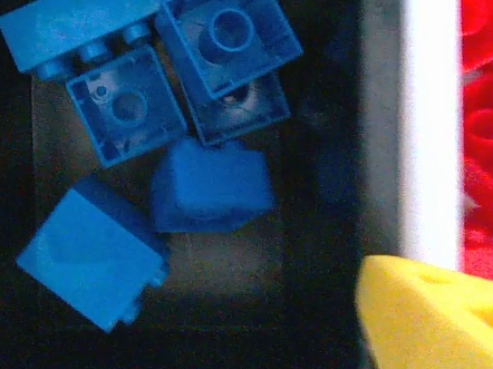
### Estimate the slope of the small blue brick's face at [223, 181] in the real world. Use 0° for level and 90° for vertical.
34 degrees

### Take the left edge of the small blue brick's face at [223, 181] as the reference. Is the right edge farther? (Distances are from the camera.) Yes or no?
yes

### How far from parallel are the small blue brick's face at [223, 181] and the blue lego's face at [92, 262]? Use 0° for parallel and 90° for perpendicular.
35 degrees

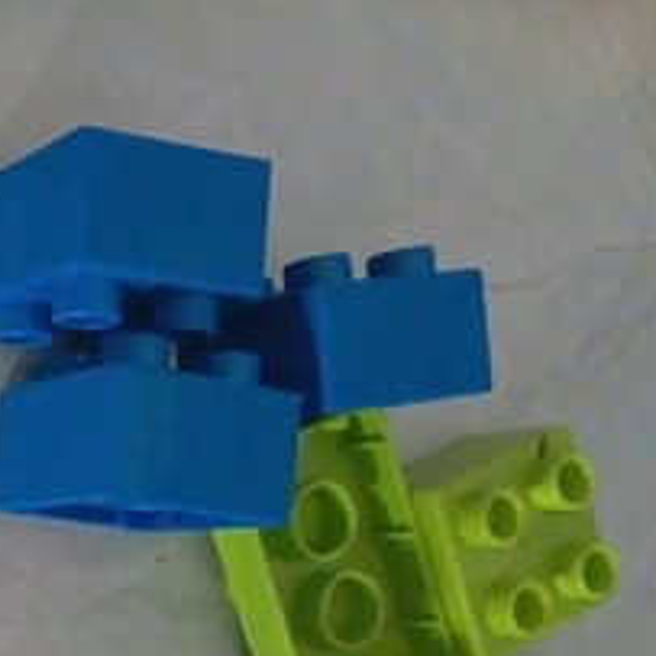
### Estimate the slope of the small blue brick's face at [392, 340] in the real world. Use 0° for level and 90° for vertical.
2 degrees

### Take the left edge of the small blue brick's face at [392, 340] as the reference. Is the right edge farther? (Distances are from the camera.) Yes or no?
yes

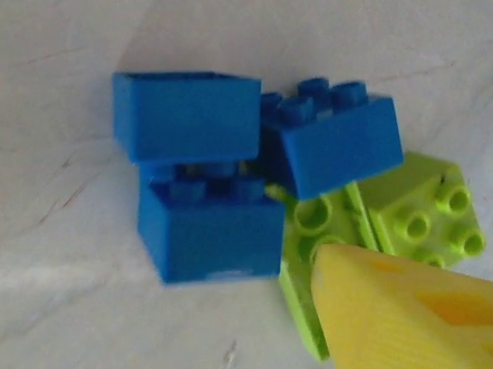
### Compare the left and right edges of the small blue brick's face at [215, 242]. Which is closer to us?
the left edge

